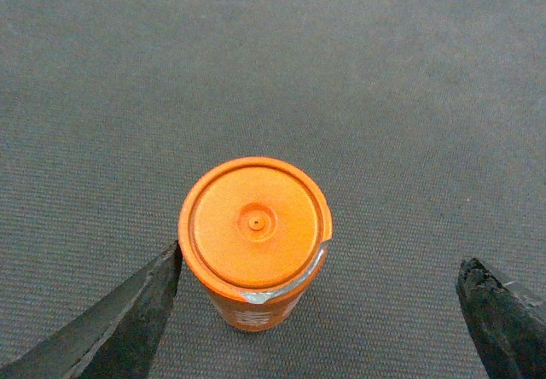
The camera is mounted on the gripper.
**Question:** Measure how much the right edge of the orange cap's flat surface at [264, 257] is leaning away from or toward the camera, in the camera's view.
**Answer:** 1° away

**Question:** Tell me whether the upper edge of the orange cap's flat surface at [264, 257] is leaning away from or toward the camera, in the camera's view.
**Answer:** away

